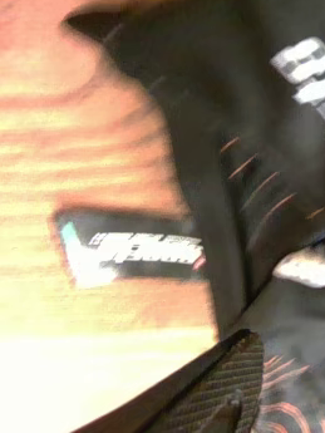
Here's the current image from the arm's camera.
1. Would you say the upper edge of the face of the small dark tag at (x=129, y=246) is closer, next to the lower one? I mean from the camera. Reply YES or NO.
YES
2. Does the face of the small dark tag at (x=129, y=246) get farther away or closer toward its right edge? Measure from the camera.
closer
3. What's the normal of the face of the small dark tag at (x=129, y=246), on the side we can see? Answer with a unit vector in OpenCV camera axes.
x=-0.36, y=0.61, z=-0.71
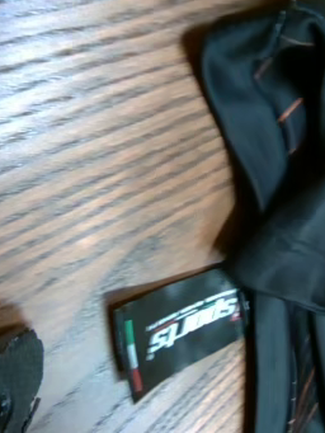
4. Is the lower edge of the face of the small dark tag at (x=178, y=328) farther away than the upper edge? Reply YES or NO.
YES
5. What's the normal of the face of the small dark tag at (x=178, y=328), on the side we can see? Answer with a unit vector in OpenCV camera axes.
x=0.48, y=0.20, z=-0.85
